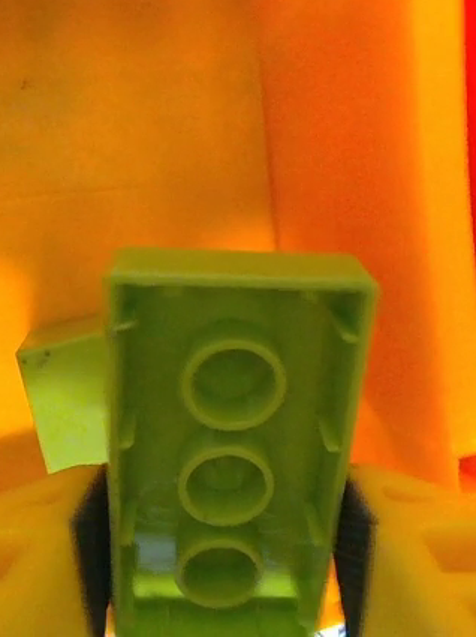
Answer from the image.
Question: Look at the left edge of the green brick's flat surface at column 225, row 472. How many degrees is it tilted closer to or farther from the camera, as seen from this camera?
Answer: 5° closer.

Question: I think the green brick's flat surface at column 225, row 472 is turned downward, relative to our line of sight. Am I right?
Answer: Yep.

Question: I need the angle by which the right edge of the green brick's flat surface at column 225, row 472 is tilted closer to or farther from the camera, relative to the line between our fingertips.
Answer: 3° farther.

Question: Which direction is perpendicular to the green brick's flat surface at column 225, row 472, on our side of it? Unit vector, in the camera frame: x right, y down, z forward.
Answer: [0.09, 0.41, -0.91]

